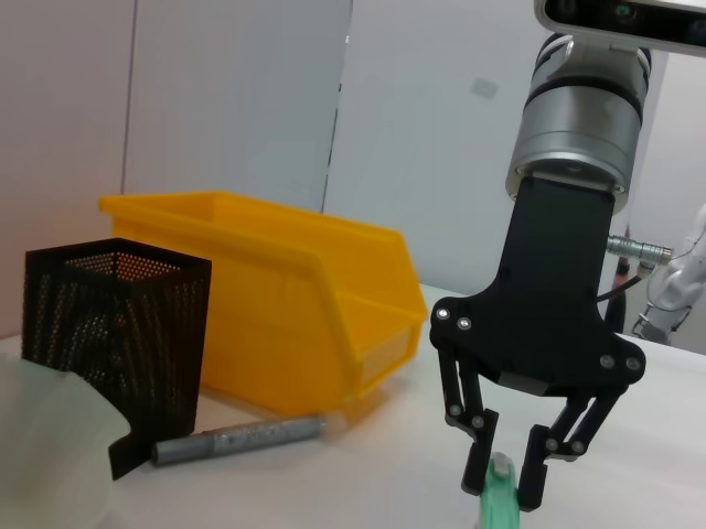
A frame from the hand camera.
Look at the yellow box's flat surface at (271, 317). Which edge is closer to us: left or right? right
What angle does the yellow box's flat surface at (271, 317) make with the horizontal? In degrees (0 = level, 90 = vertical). 84°
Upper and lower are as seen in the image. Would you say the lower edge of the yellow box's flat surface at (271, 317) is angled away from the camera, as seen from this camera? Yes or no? yes
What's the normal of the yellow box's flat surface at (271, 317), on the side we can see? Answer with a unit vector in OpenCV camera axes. x=-0.45, y=0.23, z=-0.86
